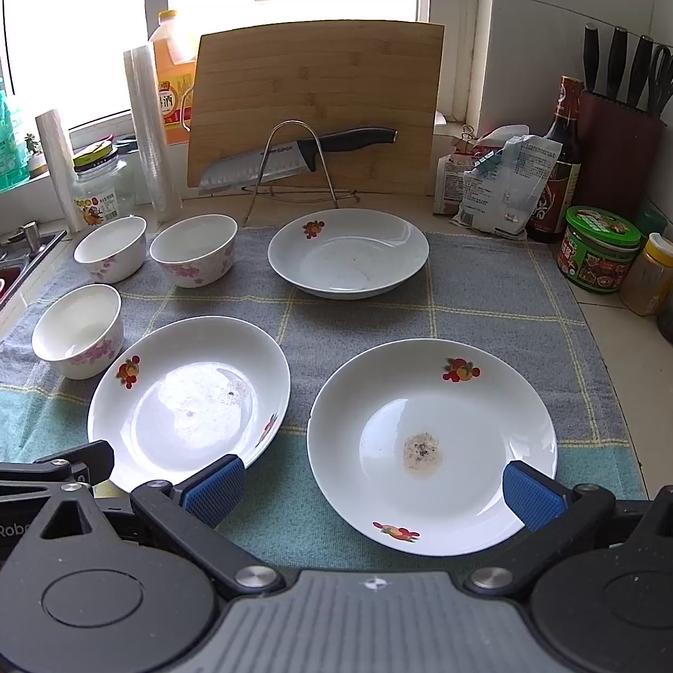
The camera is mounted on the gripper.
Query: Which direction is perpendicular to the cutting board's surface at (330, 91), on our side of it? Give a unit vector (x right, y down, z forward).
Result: (-0.21, 0.38, -0.90)
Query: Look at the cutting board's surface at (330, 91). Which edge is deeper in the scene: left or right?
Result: Left
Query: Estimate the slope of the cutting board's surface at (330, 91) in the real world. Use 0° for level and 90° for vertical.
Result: 69°
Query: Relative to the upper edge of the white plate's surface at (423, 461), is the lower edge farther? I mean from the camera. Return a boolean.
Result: False
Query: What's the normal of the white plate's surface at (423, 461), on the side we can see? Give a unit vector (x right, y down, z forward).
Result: (-0.04, -0.71, -0.71)
